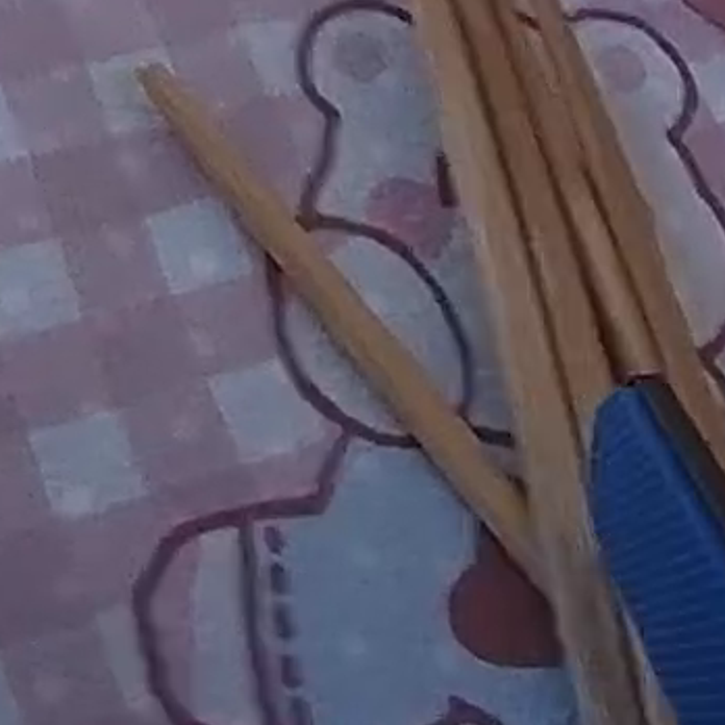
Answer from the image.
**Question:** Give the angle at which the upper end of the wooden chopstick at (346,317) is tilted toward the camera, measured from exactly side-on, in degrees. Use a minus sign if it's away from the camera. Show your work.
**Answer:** Ends: upper (146,68); lower (546,562)
Axis, lower to upper (right, down, forward): [-0.62, -0.77, 0.12]
Result: -10

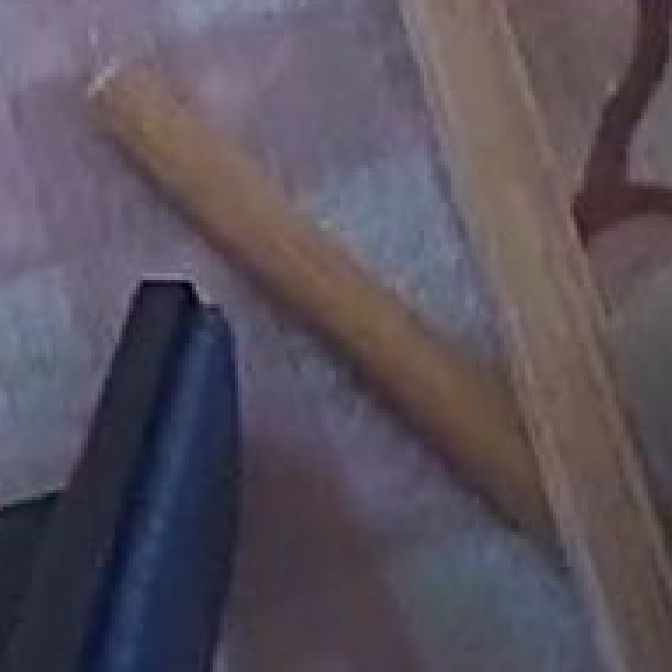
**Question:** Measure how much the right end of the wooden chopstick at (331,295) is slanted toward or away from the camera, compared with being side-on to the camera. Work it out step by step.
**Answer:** Ends: right (566,514); left (100,71)
Axis, left to right (right, down, forward): [0.72, 0.69, -0.09]
Result: toward by 6°

